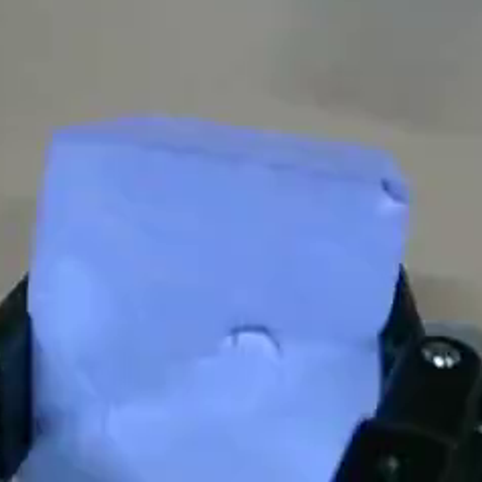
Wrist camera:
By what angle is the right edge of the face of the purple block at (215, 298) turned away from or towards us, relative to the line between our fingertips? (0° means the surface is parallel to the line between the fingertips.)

5° towards

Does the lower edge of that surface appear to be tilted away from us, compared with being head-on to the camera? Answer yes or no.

Yes

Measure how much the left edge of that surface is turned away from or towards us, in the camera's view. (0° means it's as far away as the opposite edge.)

9° away

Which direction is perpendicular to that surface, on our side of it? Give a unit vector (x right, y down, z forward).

[-0.12, 0.17, -0.98]

